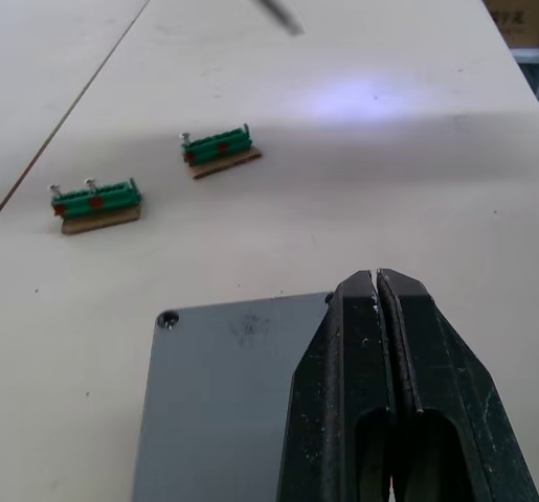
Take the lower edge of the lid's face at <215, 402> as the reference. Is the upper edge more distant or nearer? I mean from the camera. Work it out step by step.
Normal (right, down, forward): x=-0.12, y=-0.61, z=-0.78
Result: More distant
